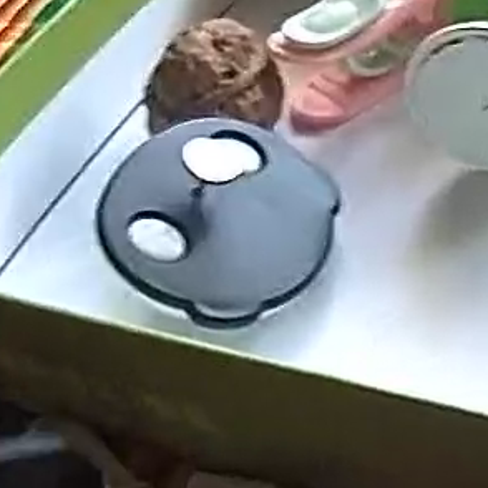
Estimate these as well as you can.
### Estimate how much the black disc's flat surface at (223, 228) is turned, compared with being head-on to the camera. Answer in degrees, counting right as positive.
14

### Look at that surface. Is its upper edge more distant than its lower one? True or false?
True.

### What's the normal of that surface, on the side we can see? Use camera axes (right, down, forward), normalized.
[0.21, -0.61, -0.77]

